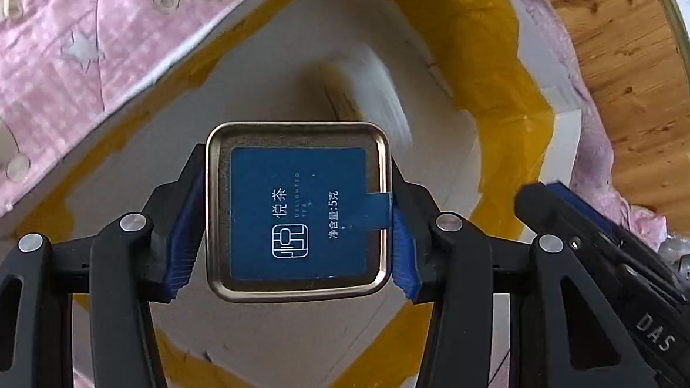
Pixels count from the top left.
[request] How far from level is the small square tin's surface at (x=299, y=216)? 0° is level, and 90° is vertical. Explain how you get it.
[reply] Normal (right, down, forward): (0.22, 0.04, -0.97)
Up: (0.54, 0.02, -0.84)
Result: 20 deg
